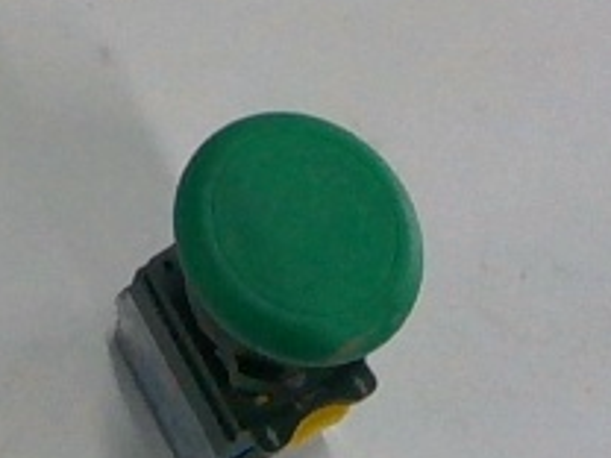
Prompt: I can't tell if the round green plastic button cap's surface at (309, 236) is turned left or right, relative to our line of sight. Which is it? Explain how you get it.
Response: Normal (right, down, forward): (0.20, -0.43, -0.88)
Result: Right.

